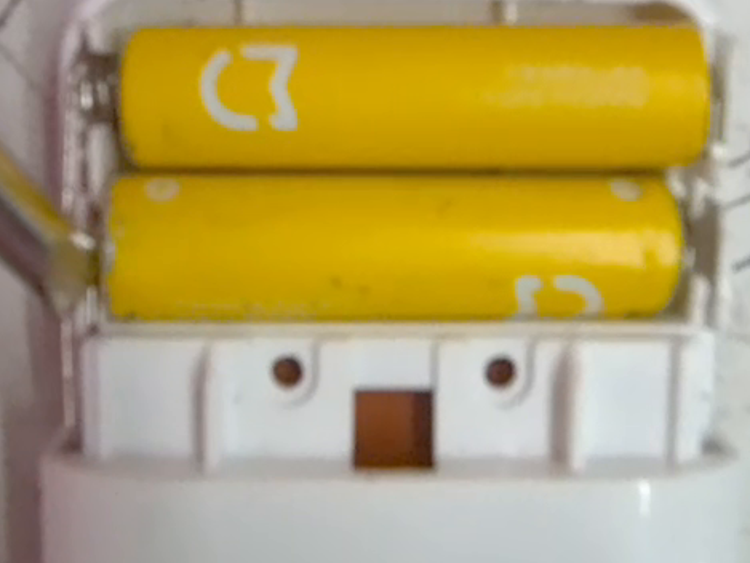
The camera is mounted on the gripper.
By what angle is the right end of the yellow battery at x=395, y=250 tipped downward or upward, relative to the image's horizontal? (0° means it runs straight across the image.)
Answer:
0°.
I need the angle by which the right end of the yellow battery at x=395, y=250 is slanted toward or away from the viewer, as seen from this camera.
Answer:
4° away from the viewer.
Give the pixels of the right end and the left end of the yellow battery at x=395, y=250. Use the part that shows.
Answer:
x=685, y=251 and x=105, y=249
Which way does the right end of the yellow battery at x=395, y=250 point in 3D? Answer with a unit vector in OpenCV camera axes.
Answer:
(1.00, 0.00, 0.04)
